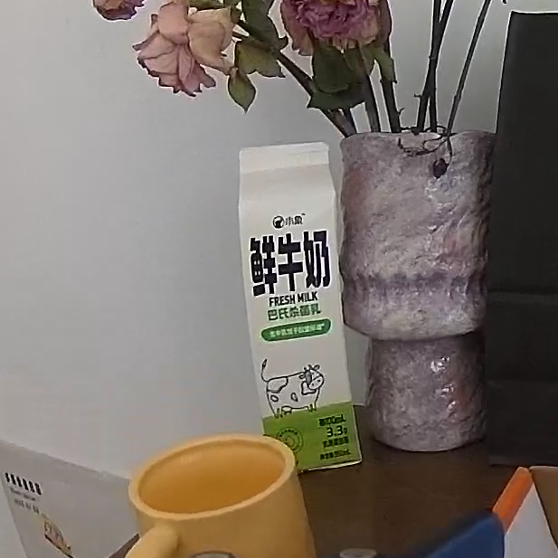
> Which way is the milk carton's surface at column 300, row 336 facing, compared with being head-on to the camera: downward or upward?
Downward
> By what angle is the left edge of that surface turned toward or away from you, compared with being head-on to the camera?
5° toward me
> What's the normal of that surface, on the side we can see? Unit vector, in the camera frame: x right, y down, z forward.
[0.04, 0.13, -0.99]
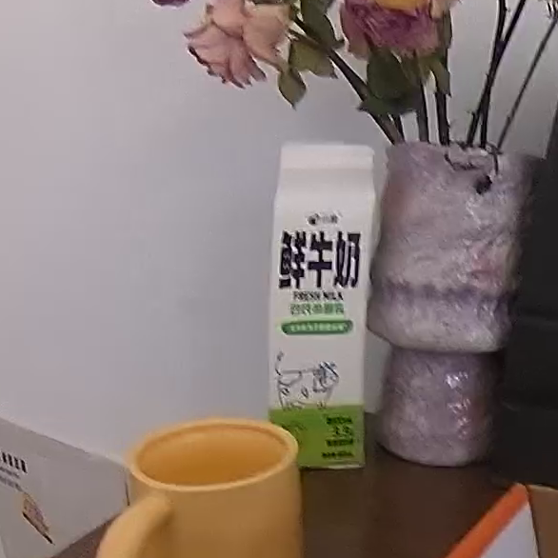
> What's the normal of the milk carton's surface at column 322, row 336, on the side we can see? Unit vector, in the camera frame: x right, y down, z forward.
[-0.01, 0.13, -0.99]
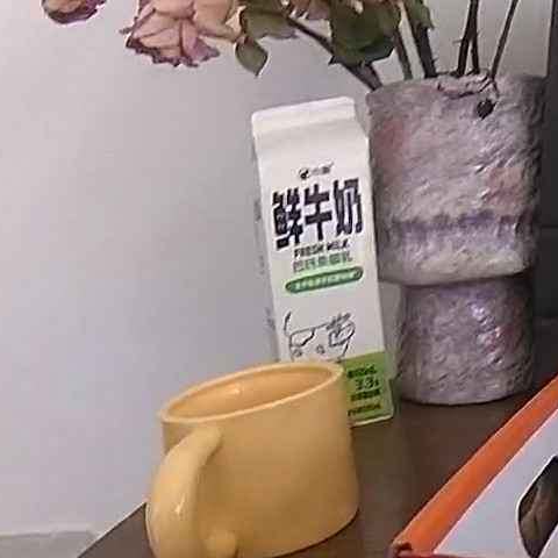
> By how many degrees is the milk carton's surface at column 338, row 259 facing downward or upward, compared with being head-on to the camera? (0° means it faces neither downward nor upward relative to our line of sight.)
3° downward
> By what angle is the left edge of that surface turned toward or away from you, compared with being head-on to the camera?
9° toward me
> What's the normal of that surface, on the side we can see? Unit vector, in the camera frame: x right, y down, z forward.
[0.10, 0.07, -0.99]
